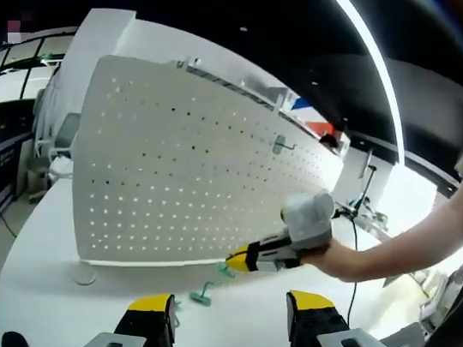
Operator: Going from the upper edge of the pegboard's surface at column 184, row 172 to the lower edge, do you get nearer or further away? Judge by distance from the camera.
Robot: further away
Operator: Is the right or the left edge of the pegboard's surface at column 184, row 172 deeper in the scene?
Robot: the right edge
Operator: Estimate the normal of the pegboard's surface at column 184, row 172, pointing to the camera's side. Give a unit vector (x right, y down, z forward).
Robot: [0.48, 0.32, -0.81]
